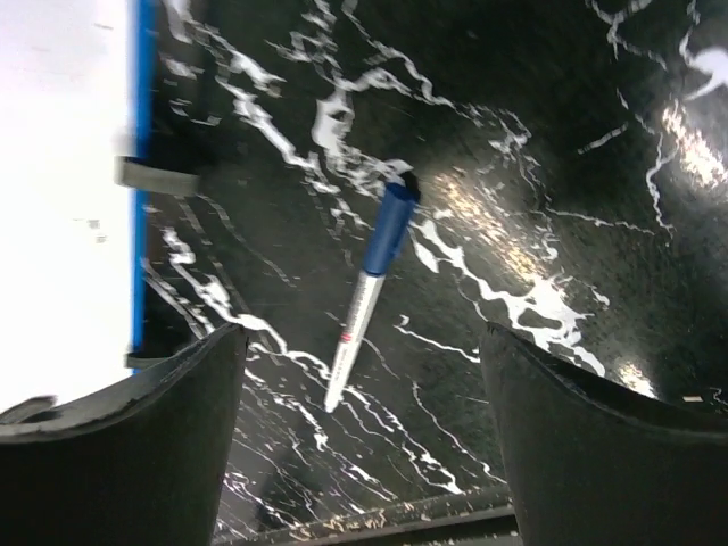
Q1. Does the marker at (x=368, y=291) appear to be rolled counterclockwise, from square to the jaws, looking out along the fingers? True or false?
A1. false

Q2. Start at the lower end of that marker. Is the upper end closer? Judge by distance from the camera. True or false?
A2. true

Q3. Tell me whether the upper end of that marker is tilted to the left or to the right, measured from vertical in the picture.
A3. right

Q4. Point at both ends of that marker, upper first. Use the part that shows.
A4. (x=409, y=172) and (x=326, y=411)

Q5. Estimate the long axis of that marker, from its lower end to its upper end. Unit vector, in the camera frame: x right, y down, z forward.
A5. (0.22, -0.70, -0.68)

